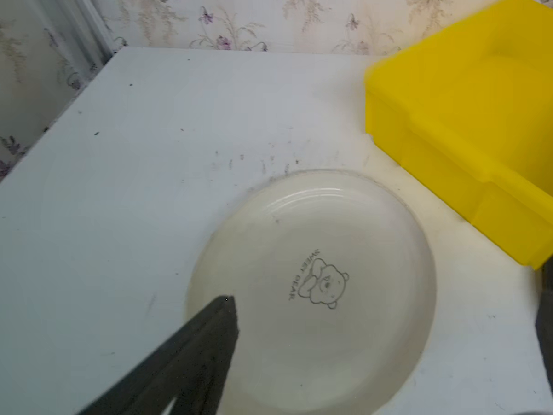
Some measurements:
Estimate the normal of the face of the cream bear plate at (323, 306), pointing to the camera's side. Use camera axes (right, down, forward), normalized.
(-0.18, -0.53, -0.83)
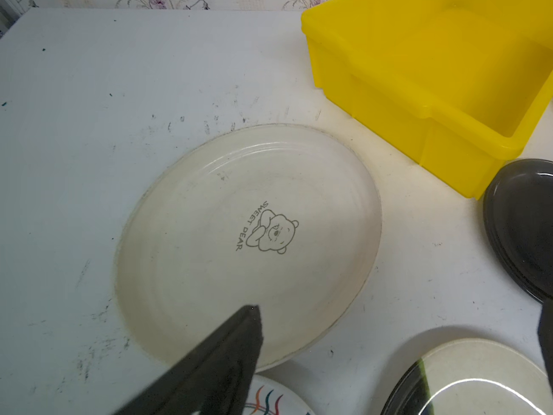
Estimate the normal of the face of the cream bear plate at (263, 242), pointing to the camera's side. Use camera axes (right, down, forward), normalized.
(-0.23, -0.44, -0.87)
